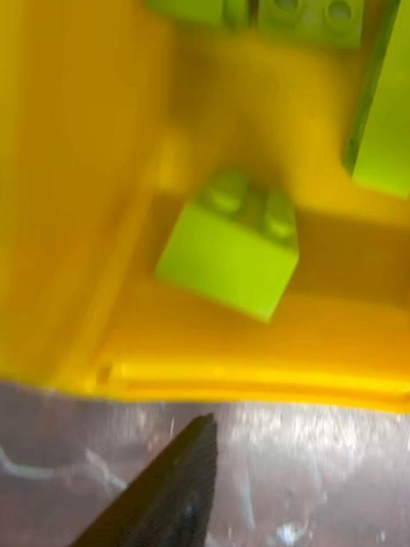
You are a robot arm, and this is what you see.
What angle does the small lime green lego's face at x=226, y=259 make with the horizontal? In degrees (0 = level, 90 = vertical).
2 degrees.

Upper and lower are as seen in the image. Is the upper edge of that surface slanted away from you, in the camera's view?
No.

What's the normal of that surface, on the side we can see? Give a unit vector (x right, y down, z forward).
x=-0.17, y=0.32, z=-0.93

